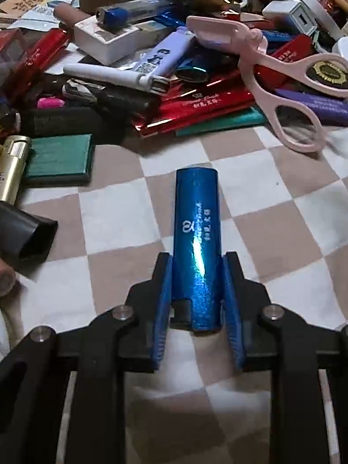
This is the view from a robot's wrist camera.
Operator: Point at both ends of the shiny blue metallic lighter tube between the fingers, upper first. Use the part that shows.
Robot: <194, 167> and <199, 330>
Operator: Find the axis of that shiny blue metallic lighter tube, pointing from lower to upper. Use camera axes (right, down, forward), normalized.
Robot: (0.00, -0.94, 0.33)
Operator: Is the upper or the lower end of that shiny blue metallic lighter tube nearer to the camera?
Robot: lower
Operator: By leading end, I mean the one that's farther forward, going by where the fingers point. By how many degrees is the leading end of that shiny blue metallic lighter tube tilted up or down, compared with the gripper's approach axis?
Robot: up by 47 degrees
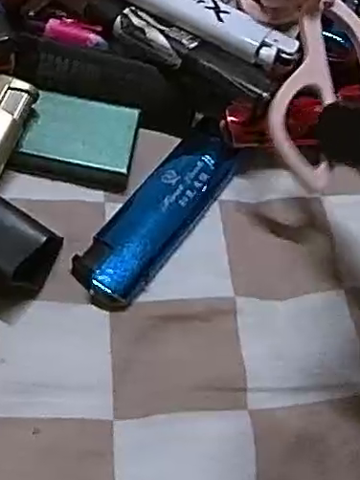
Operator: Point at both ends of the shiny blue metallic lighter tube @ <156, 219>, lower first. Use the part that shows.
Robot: <89, 299> and <221, 138>
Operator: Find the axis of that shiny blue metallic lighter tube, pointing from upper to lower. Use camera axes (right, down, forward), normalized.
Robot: (-0.53, 0.70, -0.48)
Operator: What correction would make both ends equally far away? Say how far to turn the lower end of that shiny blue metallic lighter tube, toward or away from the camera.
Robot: turn it away from the camera by 30 degrees
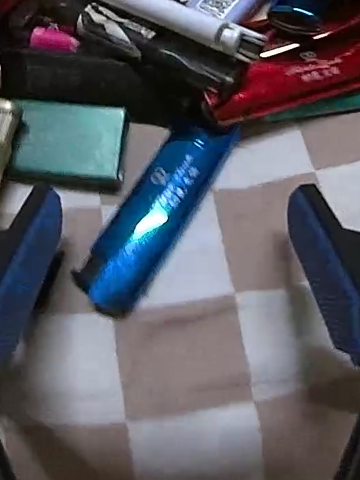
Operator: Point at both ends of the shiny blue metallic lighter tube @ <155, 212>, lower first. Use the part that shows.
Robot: <90, 305> and <217, 116>
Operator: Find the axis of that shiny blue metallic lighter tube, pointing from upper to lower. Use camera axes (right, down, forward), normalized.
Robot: (-0.51, 0.83, -0.24)
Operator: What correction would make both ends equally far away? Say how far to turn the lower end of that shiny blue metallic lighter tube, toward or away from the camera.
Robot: turn it away from the camera by 16 degrees
